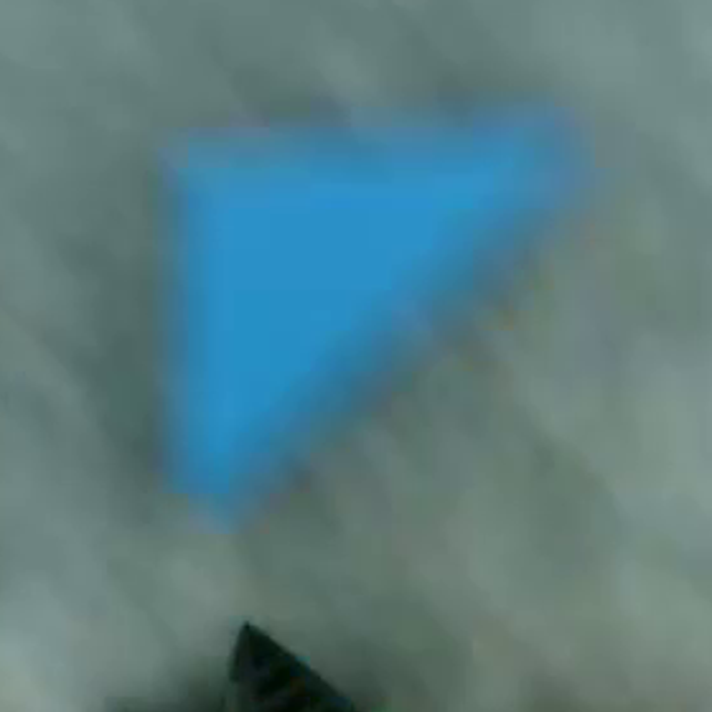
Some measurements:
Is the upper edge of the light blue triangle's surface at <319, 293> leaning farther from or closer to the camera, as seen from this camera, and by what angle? 7 degrees closer to the camera
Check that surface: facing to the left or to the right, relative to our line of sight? to the right
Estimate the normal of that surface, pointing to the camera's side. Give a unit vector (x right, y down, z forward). x=0.24, y=0.17, z=-0.96
